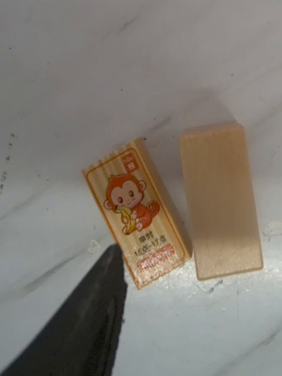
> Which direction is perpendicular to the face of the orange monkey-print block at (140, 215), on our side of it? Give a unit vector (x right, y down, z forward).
x=-0.18, y=0.25, z=-0.95
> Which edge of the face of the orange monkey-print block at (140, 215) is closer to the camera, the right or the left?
Right.
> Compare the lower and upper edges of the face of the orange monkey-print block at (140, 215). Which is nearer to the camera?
Upper.
